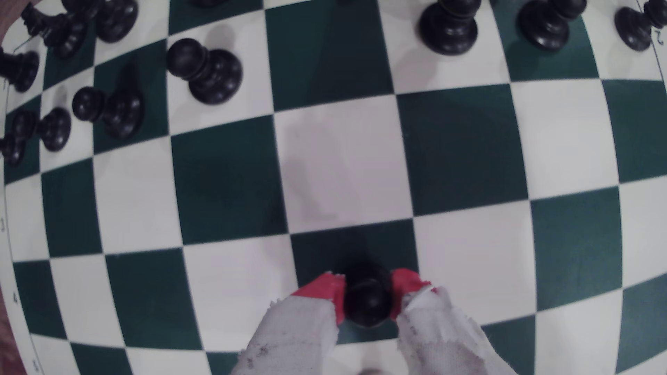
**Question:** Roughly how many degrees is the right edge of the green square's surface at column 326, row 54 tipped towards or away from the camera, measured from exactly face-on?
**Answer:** 8 degrees towards

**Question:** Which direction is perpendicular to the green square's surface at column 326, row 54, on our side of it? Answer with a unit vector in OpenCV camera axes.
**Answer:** (-0.12, -0.01, -0.99)

